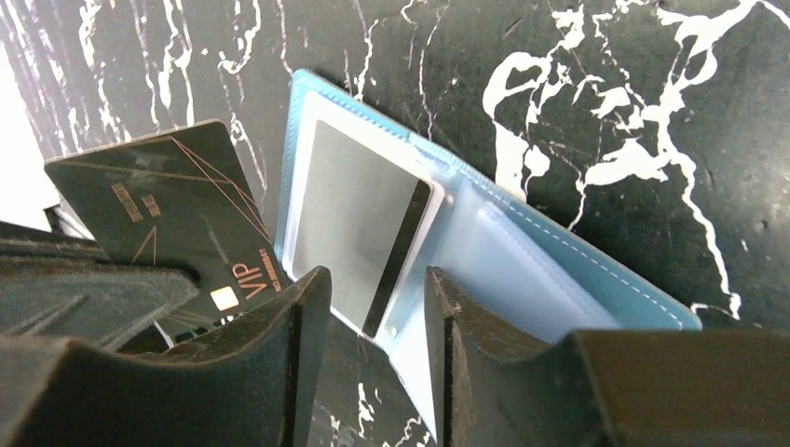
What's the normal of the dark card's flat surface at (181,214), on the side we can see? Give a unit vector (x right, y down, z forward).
[0.36, 0.54, -0.76]
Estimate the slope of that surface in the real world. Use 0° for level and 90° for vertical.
59 degrees.
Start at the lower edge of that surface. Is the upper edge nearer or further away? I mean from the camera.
Nearer.
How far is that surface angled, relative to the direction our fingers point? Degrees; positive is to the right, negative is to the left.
21
